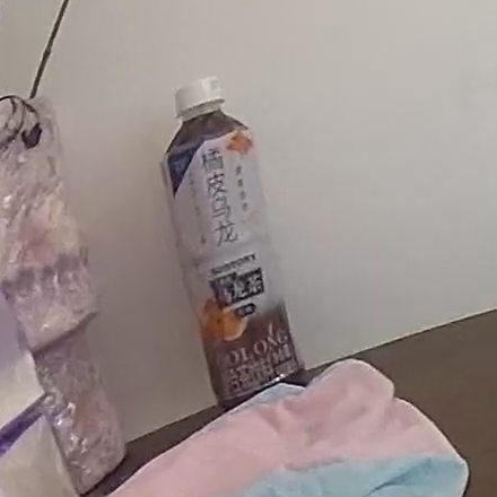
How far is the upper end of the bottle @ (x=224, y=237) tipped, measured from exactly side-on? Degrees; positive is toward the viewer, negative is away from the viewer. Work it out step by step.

Ends: upper (x=202, y=79); lower (x=258, y=395)
Axis, lower to upper (right, down, forward): (-0.24, -0.97, -0.05)
Result: 2

